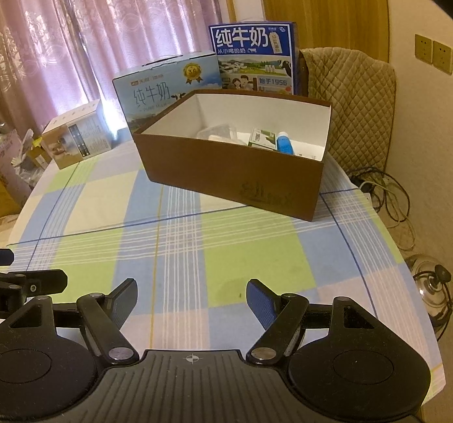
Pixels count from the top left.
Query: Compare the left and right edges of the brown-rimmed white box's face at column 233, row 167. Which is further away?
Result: left
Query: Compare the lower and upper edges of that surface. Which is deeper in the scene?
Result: lower
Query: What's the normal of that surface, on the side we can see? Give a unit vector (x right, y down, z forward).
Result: [-0.42, 0.69, -0.59]
